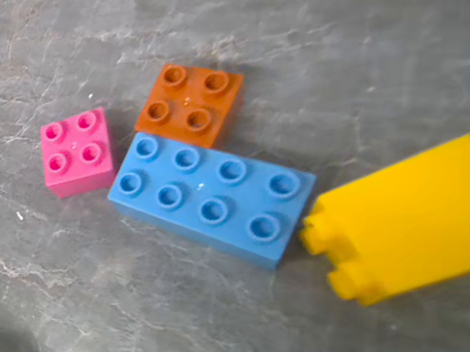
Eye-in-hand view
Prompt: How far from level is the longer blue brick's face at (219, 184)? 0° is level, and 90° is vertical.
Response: 3 degrees

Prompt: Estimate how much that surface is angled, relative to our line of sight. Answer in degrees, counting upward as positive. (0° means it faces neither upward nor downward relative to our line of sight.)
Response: 17

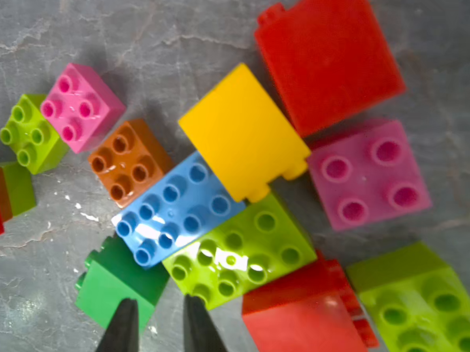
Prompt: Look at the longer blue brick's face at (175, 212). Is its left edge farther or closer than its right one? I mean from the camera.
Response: farther

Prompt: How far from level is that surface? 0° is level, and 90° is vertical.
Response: 4 degrees

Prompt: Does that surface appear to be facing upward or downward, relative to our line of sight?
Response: down

